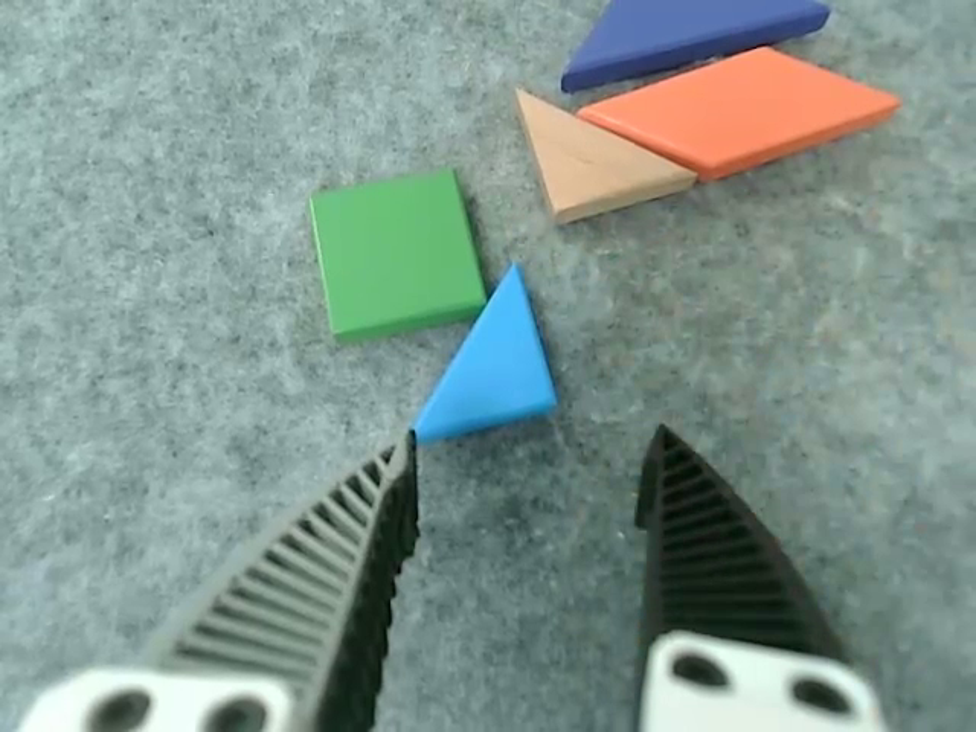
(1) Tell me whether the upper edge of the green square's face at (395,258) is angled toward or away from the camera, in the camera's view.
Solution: away
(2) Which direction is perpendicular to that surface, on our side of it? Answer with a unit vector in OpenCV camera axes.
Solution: x=0.06, y=-0.23, z=-0.97
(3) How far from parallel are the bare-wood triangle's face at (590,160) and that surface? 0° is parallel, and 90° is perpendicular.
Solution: 6°
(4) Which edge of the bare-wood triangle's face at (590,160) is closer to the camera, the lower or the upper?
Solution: lower
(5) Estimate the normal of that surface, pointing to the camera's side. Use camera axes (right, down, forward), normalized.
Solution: x=0.01, y=-0.32, z=-0.95
